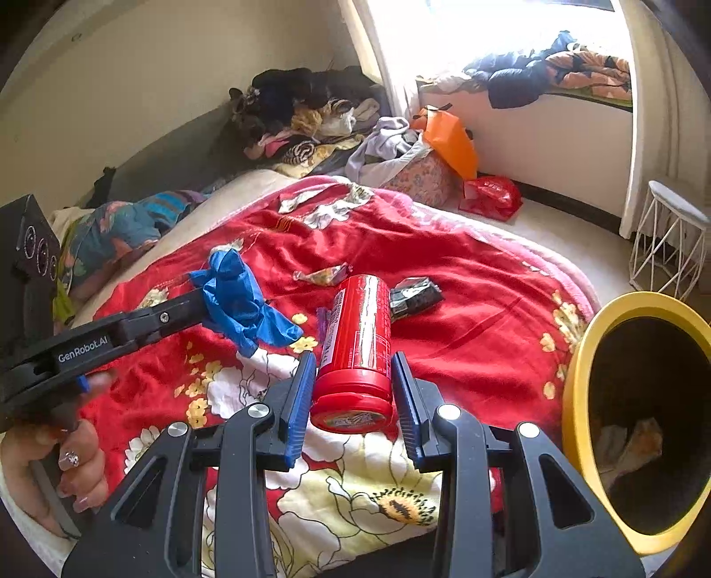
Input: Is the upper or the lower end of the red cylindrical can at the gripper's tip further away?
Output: the upper end
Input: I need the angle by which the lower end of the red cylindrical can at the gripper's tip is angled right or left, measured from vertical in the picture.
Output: left by 6 degrees
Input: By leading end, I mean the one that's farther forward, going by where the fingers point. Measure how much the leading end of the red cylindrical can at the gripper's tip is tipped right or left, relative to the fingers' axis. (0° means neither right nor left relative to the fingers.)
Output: right by 5 degrees
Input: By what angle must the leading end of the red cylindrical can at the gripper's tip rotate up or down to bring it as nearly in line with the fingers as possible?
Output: turn it down by 25 degrees
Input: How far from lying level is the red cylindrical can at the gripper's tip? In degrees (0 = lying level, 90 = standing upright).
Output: 1 degree
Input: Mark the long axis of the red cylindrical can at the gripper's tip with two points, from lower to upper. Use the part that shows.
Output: 349,434 and 364,274
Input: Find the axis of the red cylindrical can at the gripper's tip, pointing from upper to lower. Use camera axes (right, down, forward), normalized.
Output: [-0.08, 0.63, -0.77]
